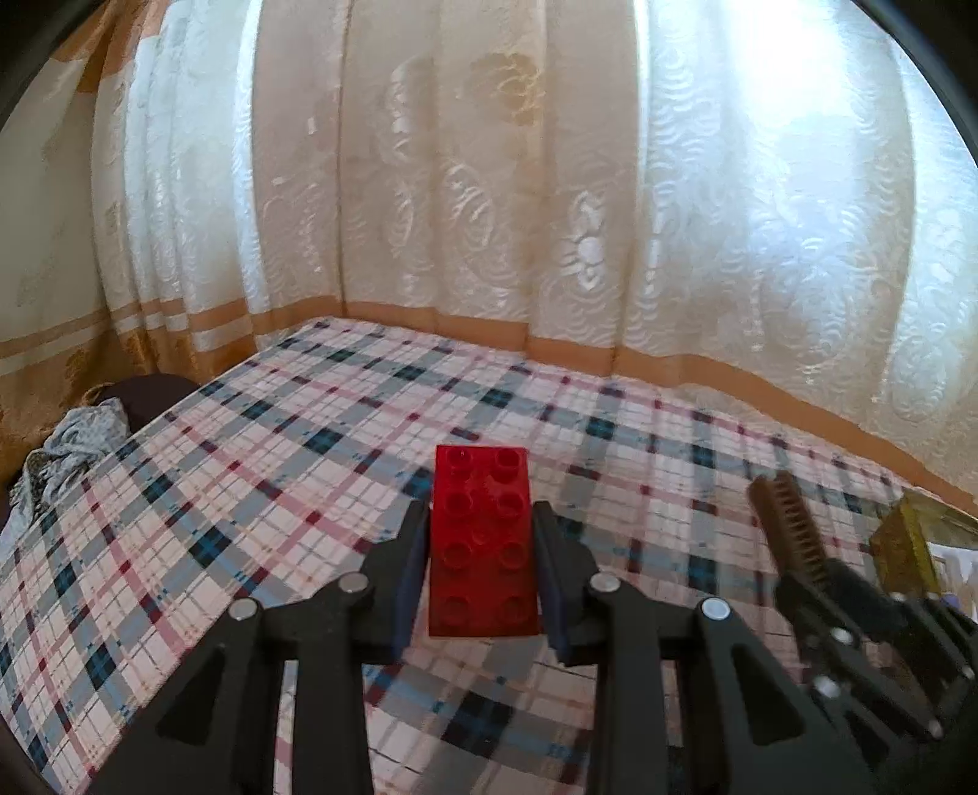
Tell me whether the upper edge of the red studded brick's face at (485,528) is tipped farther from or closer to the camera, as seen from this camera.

Farther.

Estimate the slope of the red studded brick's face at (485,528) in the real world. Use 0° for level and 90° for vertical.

18°.

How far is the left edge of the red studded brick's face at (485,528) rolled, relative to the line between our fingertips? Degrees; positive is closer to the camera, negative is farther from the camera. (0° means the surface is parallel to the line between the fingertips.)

2

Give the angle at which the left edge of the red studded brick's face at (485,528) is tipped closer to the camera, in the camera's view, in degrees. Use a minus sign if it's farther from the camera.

4

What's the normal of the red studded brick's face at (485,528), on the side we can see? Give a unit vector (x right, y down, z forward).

(0.08, -0.63, -0.77)

